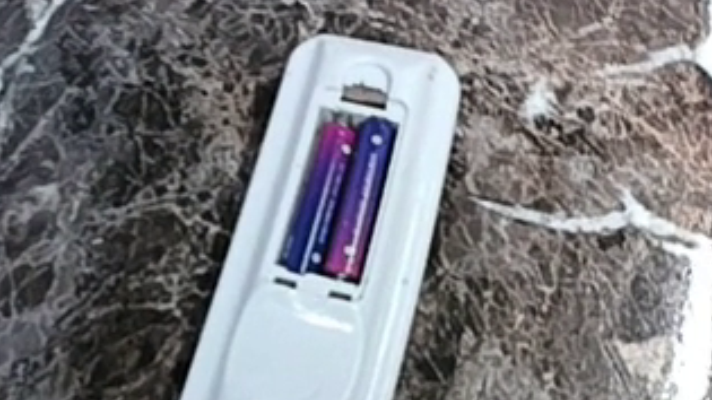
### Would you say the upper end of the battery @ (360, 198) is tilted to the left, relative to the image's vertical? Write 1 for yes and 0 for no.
0

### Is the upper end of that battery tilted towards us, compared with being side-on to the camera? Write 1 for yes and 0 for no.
0

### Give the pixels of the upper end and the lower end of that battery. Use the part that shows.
(382, 118) and (338, 278)

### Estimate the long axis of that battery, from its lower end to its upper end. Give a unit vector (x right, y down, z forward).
(0.25, -0.88, 0.40)

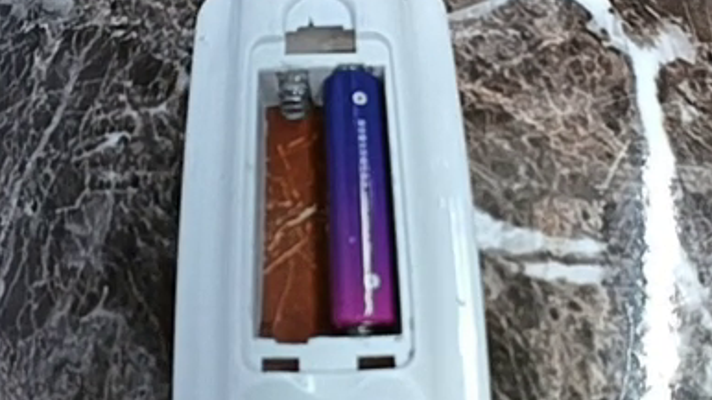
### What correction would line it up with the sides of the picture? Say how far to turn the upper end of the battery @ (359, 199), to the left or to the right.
Turn it 3 degrees right.

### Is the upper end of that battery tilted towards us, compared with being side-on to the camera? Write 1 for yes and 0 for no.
0

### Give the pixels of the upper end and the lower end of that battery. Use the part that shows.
(352, 66) and (365, 332)

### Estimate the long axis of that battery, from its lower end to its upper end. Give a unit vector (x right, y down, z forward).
(-0.05, -0.93, 0.36)

